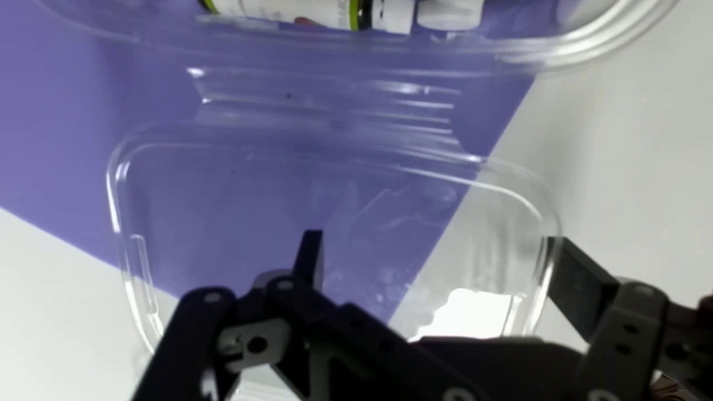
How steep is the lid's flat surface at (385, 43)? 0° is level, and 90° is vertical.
2°

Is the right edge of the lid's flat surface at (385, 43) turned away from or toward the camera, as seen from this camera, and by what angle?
Toward the camera by 3°

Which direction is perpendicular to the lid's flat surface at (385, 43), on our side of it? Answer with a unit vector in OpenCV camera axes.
(-0.12, 0.21, -0.97)

